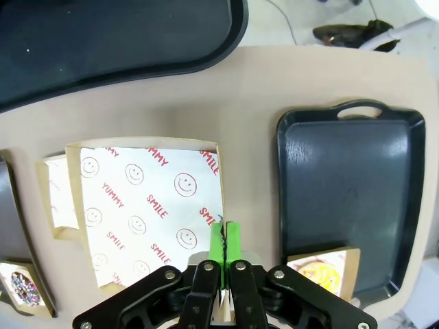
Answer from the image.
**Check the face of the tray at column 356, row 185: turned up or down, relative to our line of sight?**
Down.

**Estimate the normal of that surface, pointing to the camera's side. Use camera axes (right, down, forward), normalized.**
[0.00, 0.17, -0.99]

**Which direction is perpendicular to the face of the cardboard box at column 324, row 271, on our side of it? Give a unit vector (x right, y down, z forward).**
[0.05, 0.01, -1.00]

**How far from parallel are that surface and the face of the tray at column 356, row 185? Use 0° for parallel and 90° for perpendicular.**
9°.

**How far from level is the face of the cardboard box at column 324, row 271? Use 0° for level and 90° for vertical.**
10°.

